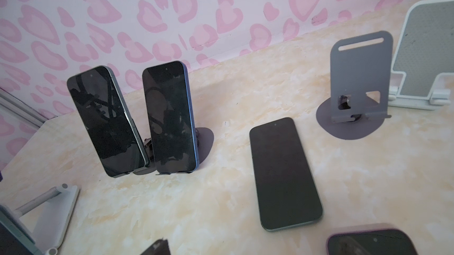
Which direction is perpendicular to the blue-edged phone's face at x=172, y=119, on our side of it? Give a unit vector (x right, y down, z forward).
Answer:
(-0.36, 0.00, -0.93)
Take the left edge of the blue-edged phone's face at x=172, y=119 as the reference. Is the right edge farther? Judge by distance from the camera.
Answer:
No.
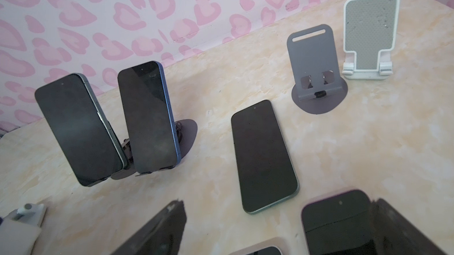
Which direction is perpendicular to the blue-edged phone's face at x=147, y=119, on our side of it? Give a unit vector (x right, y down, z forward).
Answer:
(-0.36, 0.11, -0.93)
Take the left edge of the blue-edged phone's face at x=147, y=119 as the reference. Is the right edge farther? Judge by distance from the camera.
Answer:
No.
